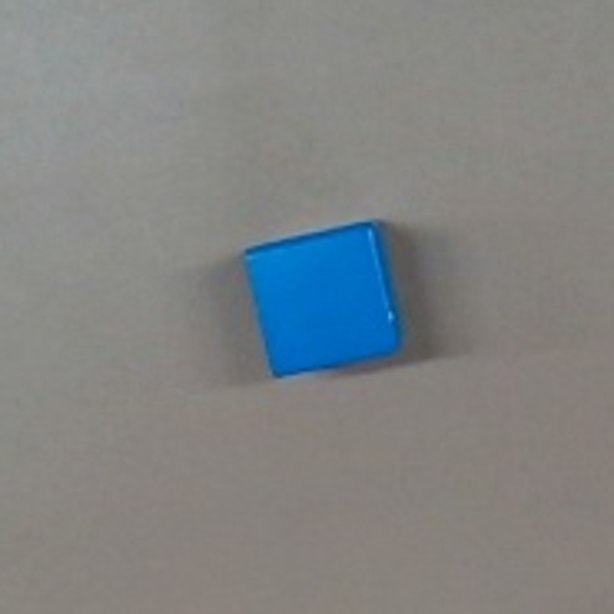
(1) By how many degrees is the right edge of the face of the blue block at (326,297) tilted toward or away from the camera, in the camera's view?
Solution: toward by 7°
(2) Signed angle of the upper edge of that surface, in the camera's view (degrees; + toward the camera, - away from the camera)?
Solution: 5
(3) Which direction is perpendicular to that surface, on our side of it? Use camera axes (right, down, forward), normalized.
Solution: [-0.13, 0.10, -0.99]
